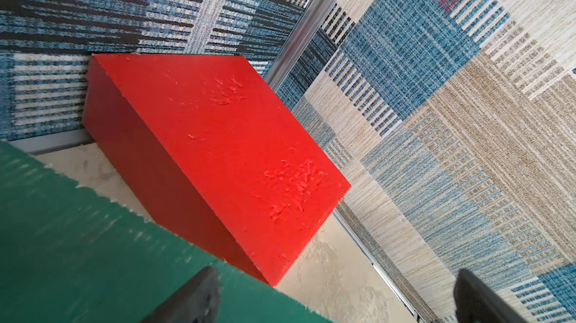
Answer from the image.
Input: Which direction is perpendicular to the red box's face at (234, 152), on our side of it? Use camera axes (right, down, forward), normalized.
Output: x=0.52, y=-0.56, z=-0.64
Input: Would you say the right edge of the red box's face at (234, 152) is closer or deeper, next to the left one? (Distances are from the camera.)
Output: deeper
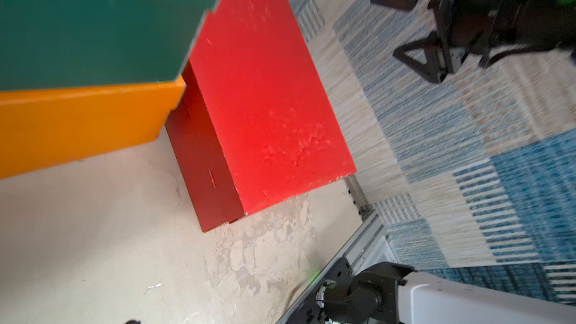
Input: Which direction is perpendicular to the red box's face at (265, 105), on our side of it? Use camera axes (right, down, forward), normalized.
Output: x=0.63, y=-0.40, z=-0.66
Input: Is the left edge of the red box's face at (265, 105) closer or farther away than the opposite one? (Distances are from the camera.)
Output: closer
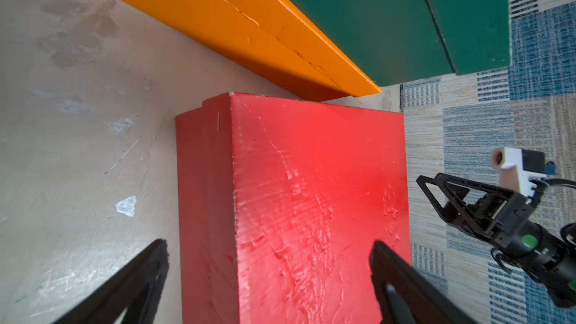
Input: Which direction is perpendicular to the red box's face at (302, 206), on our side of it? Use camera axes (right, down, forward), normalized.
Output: x=0.70, y=0.04, z=-0.71
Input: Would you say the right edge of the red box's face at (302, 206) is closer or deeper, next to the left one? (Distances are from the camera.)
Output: deeper
